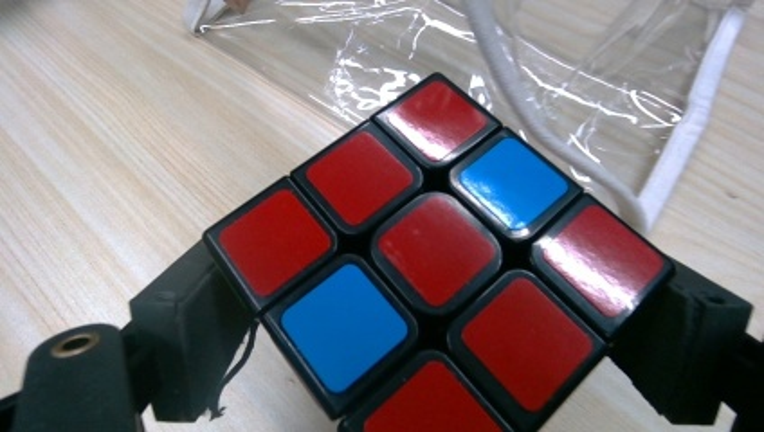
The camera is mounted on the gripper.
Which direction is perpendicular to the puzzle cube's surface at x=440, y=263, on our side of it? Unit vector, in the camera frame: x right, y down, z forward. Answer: (-0.02, -0.40, -0.92)
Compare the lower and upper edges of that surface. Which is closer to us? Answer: lower
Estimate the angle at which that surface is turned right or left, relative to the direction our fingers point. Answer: left by 3 degrees
